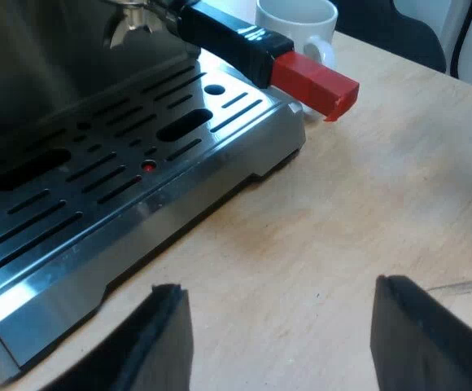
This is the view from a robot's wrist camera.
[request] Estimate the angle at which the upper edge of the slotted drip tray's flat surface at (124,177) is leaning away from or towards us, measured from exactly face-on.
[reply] away by 49 degrees
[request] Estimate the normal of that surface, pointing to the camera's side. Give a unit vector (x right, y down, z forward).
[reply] (0.06, -0.73, -0.68)
